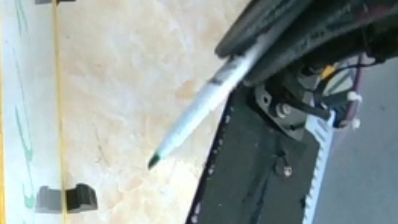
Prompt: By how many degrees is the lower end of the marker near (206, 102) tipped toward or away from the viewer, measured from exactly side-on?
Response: 5° away

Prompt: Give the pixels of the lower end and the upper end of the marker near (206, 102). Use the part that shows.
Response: (147, 166) and (269, 33)

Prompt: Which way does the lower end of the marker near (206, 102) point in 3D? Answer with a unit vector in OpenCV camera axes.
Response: x=-0.66, y=0.75, z=0.10

